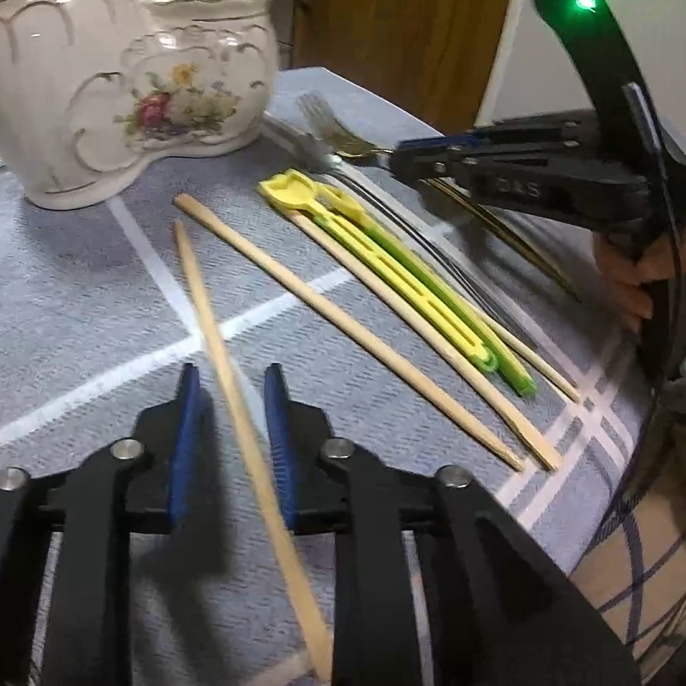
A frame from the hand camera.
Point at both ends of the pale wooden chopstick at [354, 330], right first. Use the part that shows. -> [522, 468] and [176, 196]
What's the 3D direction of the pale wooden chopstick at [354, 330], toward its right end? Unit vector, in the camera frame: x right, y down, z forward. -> [0.77, 0.61, -0.16]
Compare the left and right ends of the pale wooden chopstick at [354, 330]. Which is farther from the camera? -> left
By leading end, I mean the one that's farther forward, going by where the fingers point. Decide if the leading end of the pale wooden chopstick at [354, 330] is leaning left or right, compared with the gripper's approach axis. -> left
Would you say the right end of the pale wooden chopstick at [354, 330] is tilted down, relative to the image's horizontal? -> yes
